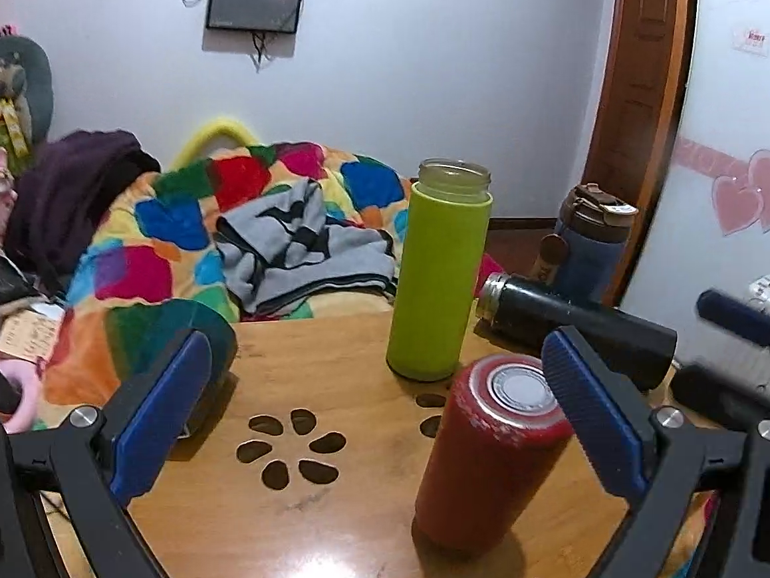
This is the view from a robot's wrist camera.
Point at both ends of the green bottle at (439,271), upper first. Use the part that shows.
(461,160) and (414,381)

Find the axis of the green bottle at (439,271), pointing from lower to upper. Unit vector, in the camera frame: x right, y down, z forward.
[0.13, -0.87, -0.48]

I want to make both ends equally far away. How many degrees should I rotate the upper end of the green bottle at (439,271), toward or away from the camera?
Turn it 27° away from the camera

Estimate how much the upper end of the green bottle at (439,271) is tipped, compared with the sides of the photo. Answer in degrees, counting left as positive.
-12

